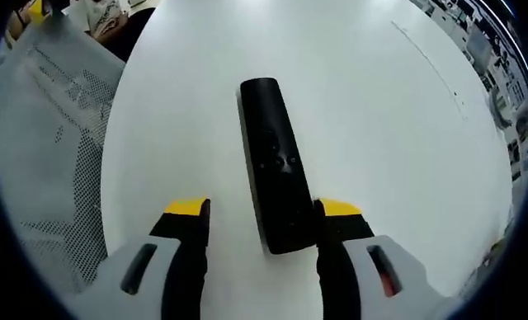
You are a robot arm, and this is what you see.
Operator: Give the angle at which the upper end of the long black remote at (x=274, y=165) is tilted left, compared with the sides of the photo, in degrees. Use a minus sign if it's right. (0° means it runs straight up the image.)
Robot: 13
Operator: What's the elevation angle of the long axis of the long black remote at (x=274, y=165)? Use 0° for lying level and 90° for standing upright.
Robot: 1°.
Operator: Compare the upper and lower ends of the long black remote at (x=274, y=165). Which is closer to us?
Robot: The lower end.
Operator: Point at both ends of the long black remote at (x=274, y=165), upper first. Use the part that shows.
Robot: (x=254, y=78) and (x=294, y=250)
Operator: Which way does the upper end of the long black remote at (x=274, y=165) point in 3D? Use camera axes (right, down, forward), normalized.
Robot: (-0.20, -0.94, 0.27)
